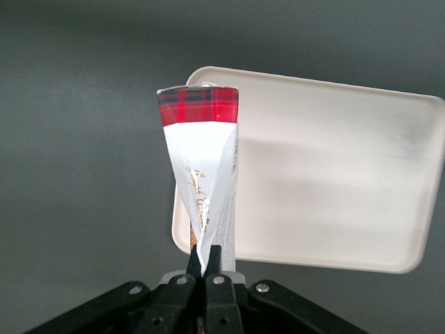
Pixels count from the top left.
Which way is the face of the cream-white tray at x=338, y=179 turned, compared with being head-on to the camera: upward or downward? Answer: Downward
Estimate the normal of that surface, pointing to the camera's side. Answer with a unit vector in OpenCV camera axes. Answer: [0.02, 0.12, -0.99]
